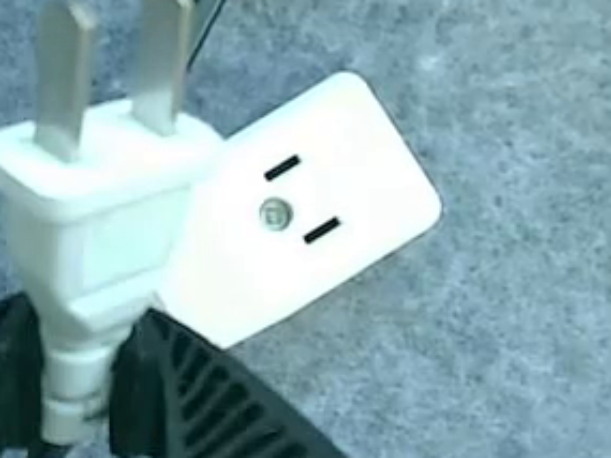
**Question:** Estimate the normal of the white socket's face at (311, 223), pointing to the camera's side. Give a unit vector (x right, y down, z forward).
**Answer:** x=0.22, y=-0.09, z=-0.97

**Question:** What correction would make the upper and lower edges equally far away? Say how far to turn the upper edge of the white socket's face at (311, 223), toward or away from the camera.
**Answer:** Turn it 6° toward the camera

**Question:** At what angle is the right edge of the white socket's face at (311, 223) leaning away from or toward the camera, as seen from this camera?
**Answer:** 13° away from the camera

